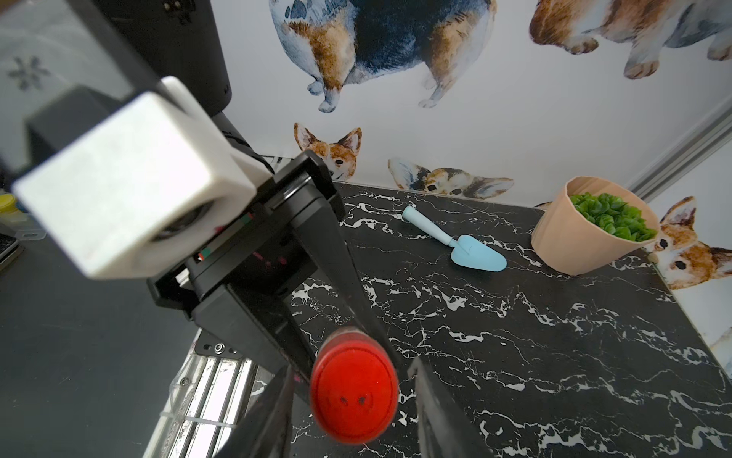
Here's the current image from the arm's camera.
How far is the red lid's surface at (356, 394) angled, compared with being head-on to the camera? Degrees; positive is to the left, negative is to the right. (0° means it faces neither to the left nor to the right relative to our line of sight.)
-1
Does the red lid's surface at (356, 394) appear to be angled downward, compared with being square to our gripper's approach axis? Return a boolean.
false
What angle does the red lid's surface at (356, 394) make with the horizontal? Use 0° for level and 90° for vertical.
35 degrees
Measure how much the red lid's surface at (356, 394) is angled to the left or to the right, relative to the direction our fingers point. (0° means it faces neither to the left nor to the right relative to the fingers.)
right by 1 degree
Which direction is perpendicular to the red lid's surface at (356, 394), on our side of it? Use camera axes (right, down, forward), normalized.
[0.06, -0.06, -1.00]
